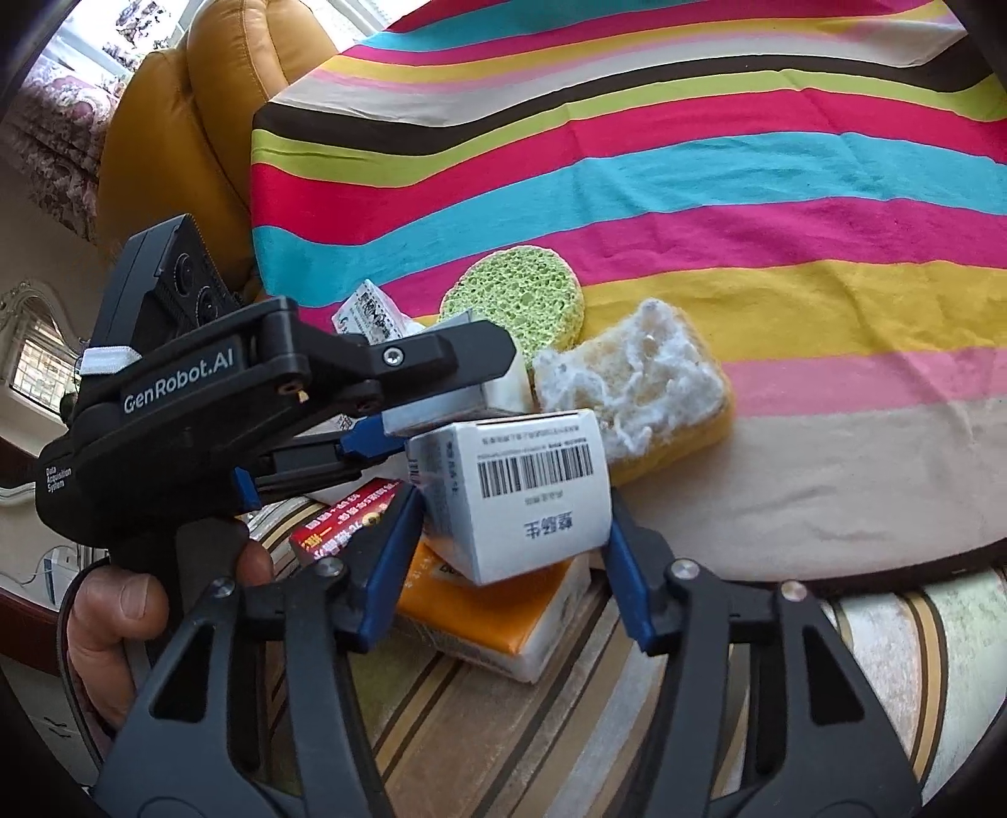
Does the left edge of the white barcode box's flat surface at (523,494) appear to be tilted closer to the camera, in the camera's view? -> yes
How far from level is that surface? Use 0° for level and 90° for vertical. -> 53°
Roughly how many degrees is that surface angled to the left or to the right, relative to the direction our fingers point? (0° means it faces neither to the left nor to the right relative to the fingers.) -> 24° right
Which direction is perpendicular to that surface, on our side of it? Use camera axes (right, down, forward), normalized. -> x=0.37, y=-0.14, z=-0.92
